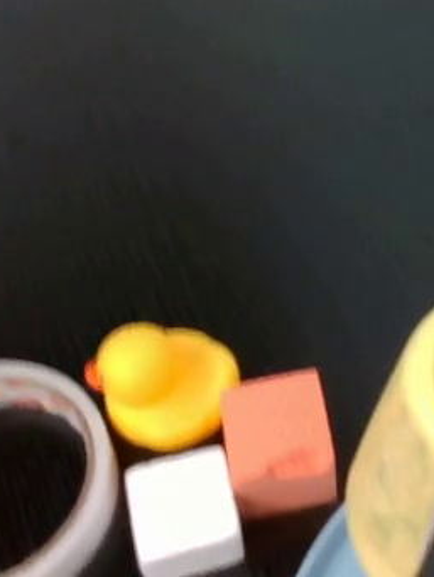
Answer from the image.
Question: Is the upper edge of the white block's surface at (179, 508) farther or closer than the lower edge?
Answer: Farther

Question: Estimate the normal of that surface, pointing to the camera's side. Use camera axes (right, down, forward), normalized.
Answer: (-0.10, -0.56, -0.82)

